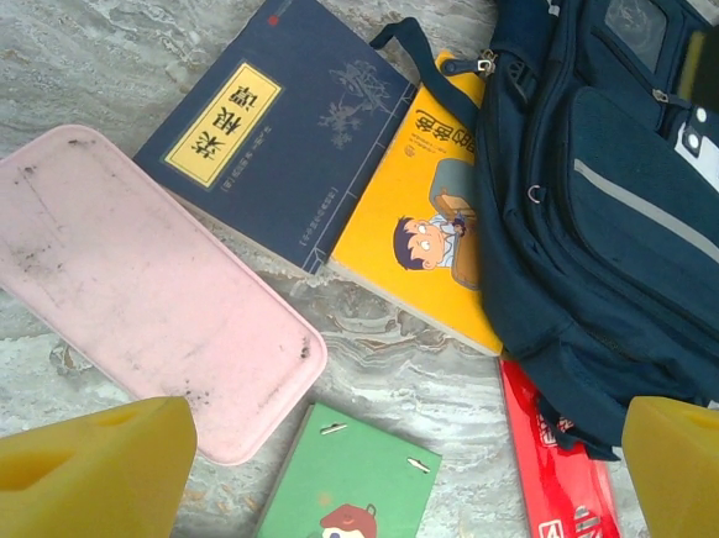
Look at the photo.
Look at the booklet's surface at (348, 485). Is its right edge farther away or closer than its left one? farther away
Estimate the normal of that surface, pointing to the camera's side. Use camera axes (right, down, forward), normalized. x=0.30, y=-0.21, z=-0.93
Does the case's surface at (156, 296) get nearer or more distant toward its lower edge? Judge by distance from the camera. nearer
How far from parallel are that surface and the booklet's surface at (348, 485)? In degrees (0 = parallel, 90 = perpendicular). 2 deg
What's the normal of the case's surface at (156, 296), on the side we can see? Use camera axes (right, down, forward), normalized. x=0.32, y=-0.24, z=-0.92
